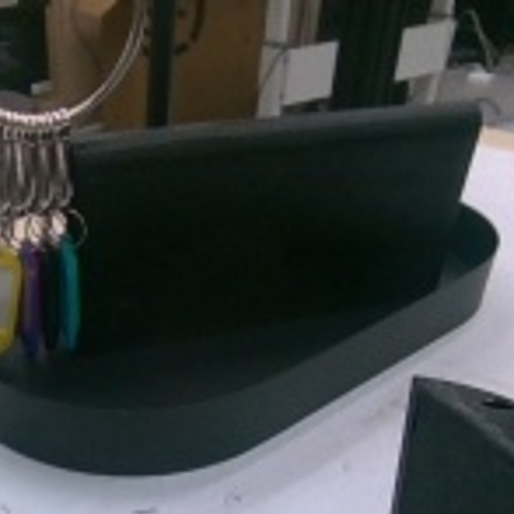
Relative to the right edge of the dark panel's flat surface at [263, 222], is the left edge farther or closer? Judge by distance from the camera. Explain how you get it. Normal (right, down, forward): [0.43, 0.42, -0.80]
Result: closer
